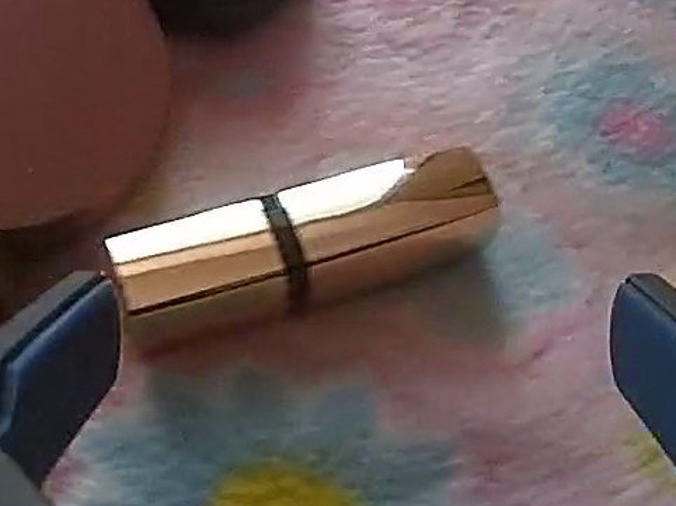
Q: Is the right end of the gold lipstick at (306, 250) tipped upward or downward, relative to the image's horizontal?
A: Up
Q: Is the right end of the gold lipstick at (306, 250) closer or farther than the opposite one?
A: Farther
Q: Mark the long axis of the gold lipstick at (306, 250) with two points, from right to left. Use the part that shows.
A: (495, 192) and (115, 303)
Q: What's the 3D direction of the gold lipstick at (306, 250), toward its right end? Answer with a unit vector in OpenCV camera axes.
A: x=0.93, y=-0.28, z=0.24
